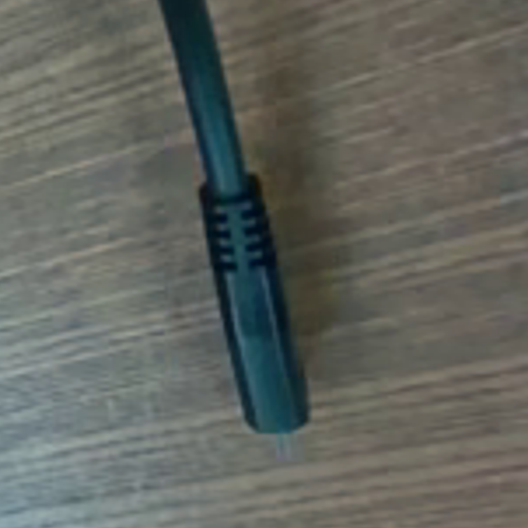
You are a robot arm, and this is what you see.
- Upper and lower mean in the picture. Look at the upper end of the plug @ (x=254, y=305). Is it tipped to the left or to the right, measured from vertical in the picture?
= Left
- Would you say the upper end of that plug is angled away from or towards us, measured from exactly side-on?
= Towards
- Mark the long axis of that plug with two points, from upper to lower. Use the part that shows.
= (x=227, y=180) and (x=281, y=435)
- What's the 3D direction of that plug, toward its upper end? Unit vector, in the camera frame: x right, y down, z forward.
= (-0.16, -0.88, -0.44)
